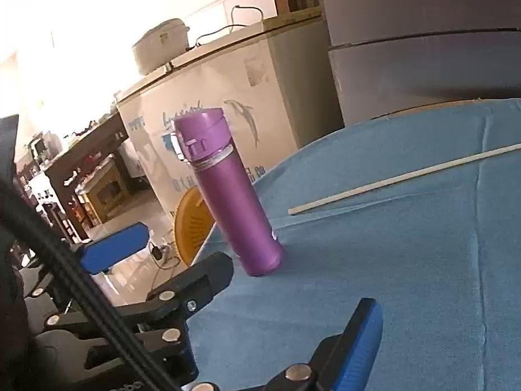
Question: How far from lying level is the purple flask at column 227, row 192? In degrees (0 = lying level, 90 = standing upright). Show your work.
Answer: Ends: upper column 195, row 106; lower column 268, row 273
Axis, lower to upper (right, down, forward): x=-0.38, y=-0.84, z=-0.39
Up: x=-0.39, y=-0.82, z=-0.43
Result: 88°

